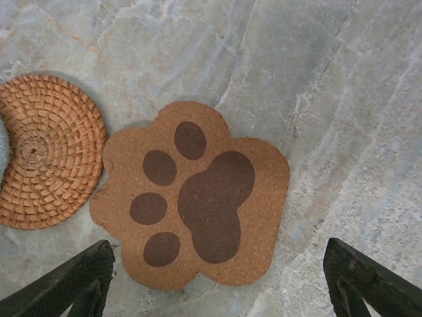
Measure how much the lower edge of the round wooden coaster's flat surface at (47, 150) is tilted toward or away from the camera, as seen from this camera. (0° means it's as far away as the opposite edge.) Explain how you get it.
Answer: Normal (right, down, forward): x=-0.11, y=-0.08, z=-0.99
Result: 7° toward the camera
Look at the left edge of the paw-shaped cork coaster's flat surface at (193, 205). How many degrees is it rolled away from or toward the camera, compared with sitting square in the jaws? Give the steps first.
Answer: Normal (right, down, forward): x=-0.11, y=-0.09, z=-0.99
Line between the fingertips: x=1.00, y=-0.01, z=-0.03
Result: 5° away from the camera
